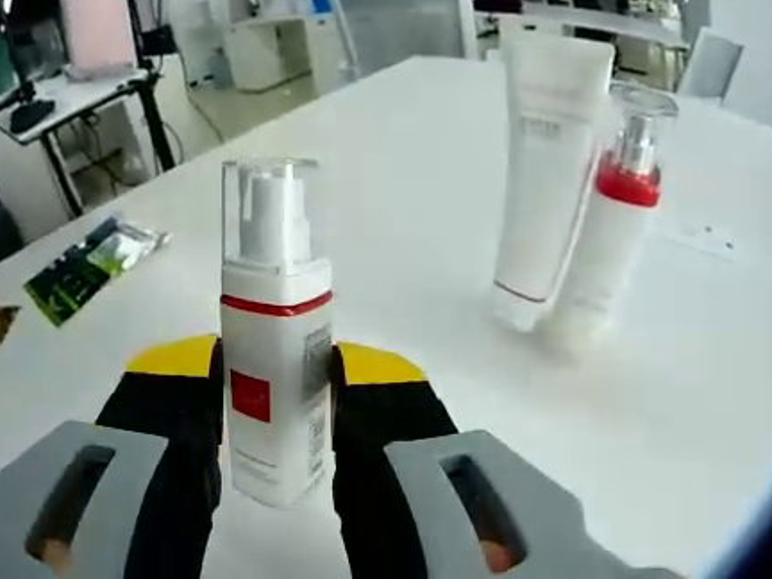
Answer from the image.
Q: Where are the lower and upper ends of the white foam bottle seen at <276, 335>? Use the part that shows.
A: <283, 506> and <269, 160>
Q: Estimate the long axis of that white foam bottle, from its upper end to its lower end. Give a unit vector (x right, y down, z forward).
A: x=0.00, y=0.96, z=0.27
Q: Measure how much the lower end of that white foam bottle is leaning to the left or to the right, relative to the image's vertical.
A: Right by 2°.
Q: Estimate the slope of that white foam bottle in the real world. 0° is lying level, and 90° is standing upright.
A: 60°.
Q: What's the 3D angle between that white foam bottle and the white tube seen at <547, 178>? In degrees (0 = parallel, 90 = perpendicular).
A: 26°.
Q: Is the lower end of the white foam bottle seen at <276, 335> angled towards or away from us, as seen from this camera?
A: Away.
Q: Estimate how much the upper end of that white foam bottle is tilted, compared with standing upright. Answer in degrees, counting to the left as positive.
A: -16
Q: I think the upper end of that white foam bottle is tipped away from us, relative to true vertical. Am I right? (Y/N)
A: Y
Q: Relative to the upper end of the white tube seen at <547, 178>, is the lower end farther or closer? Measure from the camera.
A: Farther.
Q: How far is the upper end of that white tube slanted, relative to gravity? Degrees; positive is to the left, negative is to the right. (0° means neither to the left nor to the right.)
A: 2
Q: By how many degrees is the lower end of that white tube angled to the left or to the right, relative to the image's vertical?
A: Left by 8°.
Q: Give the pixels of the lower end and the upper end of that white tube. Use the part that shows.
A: <513, 327> and <554, 25>
